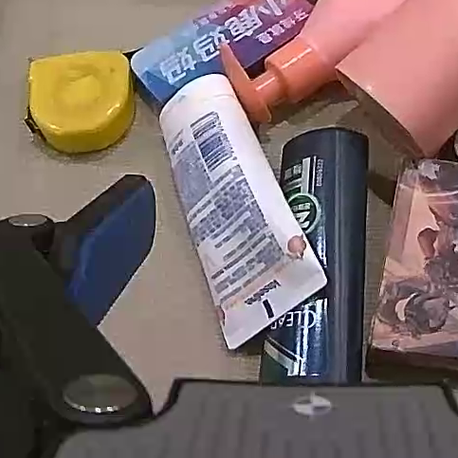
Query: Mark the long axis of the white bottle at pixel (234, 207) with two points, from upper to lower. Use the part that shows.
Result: (190, 80) and (282, 333)
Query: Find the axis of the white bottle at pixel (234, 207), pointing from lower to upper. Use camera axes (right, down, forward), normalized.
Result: [-0.31, -0.90, 0.31]
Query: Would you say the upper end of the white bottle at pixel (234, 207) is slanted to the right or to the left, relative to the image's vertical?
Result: to the left
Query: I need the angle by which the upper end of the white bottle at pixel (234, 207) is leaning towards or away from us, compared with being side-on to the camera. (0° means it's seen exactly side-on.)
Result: away from us by 20 degrees
